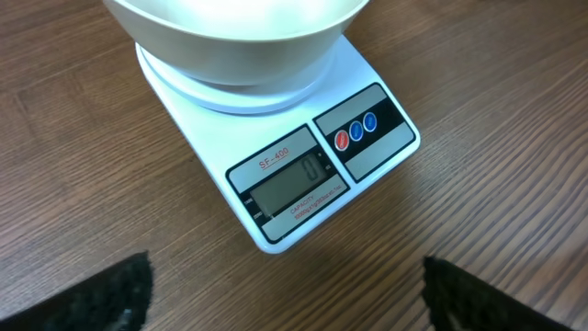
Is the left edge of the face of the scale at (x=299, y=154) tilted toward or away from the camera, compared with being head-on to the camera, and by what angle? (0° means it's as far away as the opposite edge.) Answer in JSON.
{"direction": "toward", "degrees": 16}
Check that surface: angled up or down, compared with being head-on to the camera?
Up.
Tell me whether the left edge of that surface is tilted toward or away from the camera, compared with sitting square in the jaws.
Toward.
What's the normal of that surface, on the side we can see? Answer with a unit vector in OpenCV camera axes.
x=0.24, y=-0.25, z=-0.94
